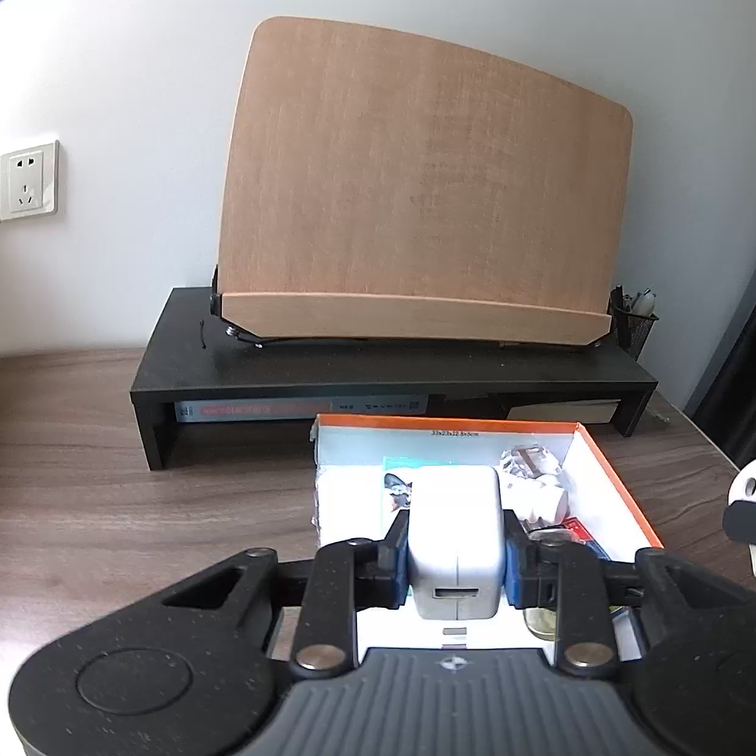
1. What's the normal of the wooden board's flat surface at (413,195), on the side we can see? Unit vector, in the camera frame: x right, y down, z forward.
x=0.24, y=0.30, z=-0.92
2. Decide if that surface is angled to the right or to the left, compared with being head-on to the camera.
Right.
